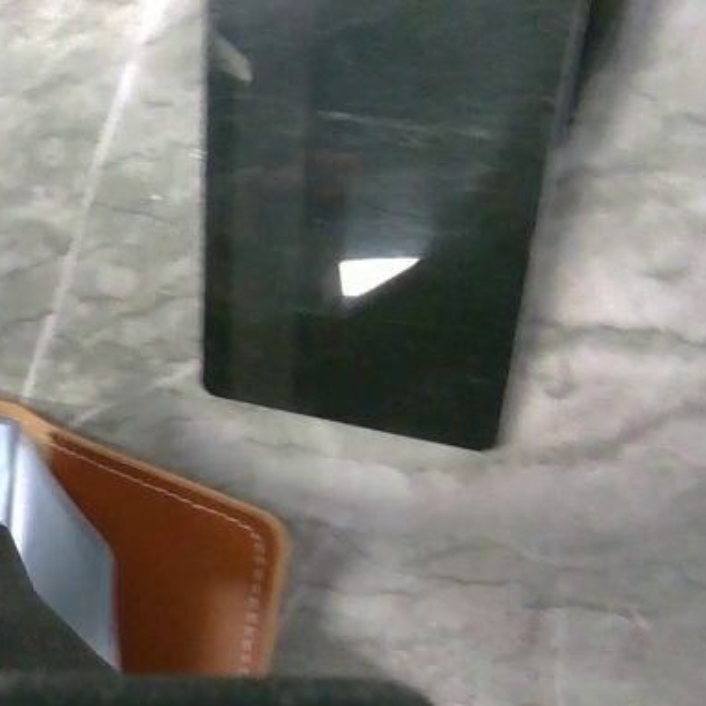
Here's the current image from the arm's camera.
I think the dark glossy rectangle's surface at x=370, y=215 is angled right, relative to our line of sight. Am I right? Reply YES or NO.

NO

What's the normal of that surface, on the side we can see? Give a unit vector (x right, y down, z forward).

(-0.31, 0.24, -0.92)

